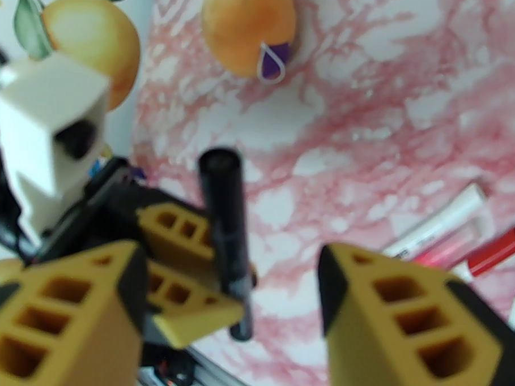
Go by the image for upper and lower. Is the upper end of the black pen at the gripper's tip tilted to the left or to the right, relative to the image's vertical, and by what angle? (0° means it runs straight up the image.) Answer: left by 10°
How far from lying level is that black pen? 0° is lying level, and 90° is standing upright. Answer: 32°
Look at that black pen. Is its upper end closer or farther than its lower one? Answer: closer
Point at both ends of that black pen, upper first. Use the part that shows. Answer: (215, 148) and (250, 339)
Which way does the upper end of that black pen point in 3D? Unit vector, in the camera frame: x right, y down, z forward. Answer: x=-0.06, y=-0.71, z=-0.71
